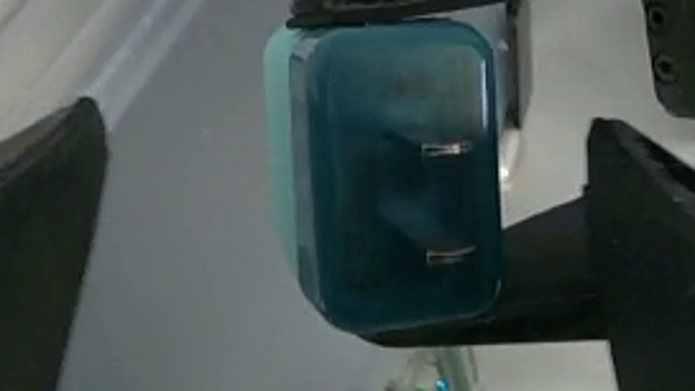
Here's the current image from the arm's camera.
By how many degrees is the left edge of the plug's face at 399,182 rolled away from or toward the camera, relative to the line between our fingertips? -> Toward by 12 deg.
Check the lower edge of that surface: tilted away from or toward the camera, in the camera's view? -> Away.
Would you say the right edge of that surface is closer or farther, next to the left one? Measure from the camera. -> Farther.
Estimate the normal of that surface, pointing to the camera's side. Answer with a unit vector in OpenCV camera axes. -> x=0.17, y=0.17, z=-0.97
